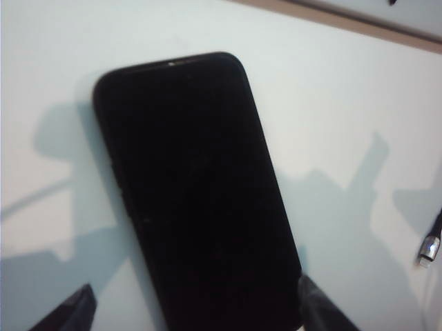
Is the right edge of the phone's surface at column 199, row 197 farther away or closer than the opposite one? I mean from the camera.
farther away
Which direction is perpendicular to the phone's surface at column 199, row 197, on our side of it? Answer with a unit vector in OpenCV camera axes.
[0.45, -0.03, -0.89]
